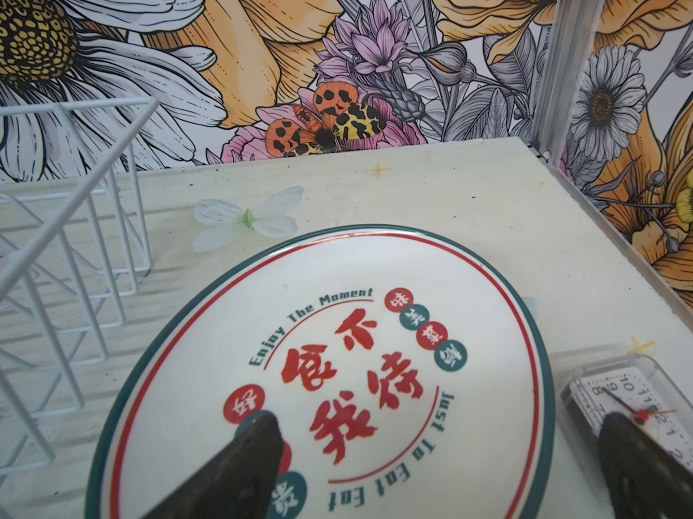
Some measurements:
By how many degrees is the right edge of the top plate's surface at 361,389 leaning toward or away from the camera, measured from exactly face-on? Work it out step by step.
Normal (right, down, forward): (-0.18, -0.71, -0.68)
Result: Toward the camera by 10°
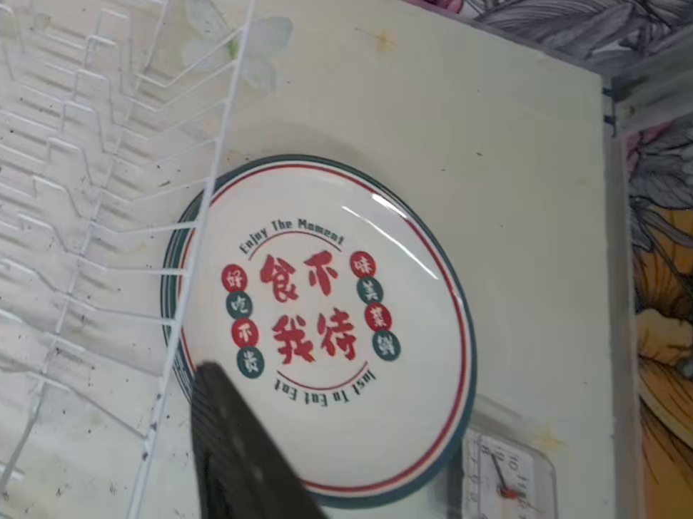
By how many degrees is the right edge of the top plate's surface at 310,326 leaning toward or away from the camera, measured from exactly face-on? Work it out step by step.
Normal (right, down, forward): (0.48, -0.18, -0.86)
Result: Away from the camera by 25°
